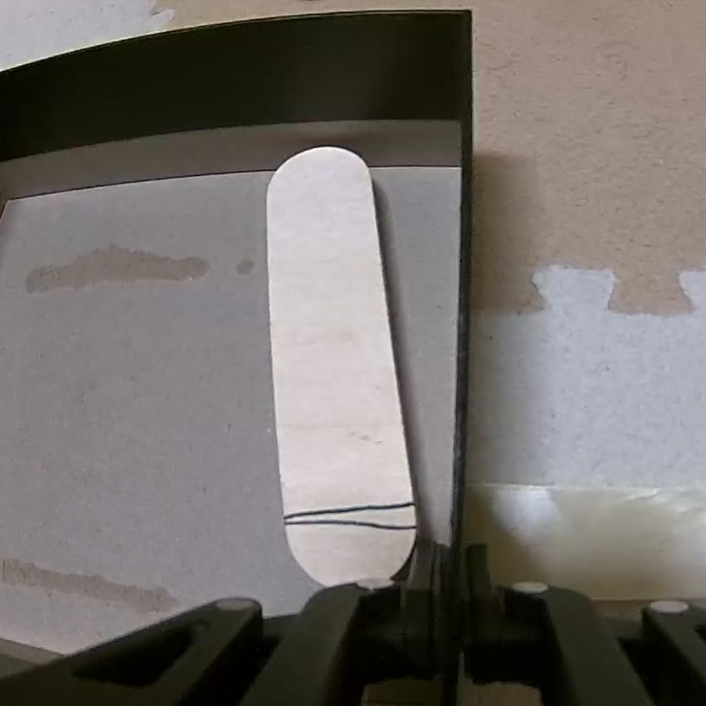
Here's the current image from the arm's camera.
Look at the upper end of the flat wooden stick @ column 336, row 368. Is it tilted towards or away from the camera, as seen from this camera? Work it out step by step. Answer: Ends: upper column 322, row 148; lower column 359, row 587
Axis, lower to upper (right, down, forward): [-0.09, -0.92, 0.39]
Result: Away.
